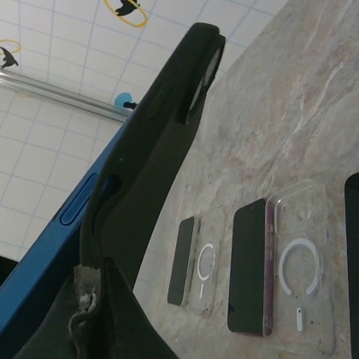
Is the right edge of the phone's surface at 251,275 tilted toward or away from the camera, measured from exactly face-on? Toward
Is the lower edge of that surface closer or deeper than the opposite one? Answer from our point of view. Closer
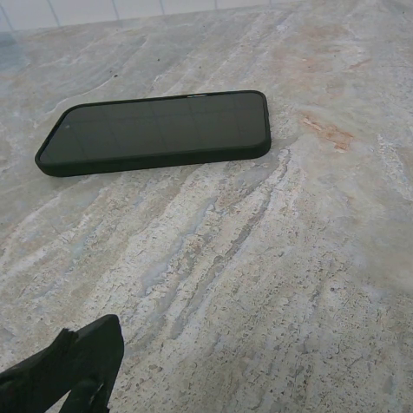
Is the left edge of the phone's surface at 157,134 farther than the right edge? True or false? True
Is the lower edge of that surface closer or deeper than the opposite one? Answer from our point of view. Closer
